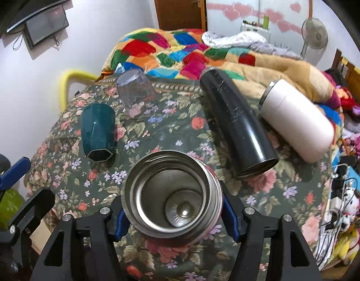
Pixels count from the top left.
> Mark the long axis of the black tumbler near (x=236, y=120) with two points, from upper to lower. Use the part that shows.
(x=208, y=70) and (x=258, y=174)
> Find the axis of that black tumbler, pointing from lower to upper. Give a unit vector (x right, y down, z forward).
(-0.14, -0.83, 0.54)
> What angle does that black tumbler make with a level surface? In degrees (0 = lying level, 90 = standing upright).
1 degree
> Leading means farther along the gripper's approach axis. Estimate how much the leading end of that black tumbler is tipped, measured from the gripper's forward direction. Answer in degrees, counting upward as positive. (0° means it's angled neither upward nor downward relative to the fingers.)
45
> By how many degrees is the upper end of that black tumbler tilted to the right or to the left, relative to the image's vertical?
26 degrees left
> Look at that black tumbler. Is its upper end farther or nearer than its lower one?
farther
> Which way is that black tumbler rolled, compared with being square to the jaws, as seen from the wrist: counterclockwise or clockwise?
CCW
